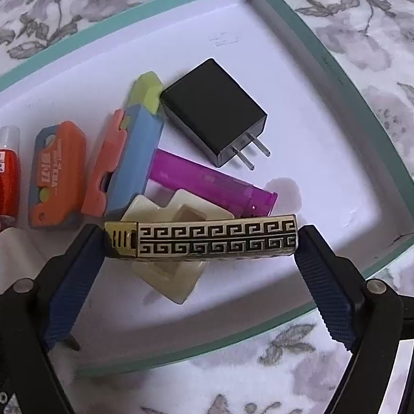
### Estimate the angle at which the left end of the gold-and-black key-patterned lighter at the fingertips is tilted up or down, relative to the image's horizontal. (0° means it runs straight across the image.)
Down by 2 degrees

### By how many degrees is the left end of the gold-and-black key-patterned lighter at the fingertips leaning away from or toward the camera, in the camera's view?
Away by 6 degrees

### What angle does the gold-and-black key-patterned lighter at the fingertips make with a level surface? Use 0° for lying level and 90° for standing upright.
1 degree

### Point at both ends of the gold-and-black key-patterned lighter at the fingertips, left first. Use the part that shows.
103,241 and 298,235

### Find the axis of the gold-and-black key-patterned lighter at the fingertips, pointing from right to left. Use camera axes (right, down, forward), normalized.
x=-1.00, y=0.05, z=0.07

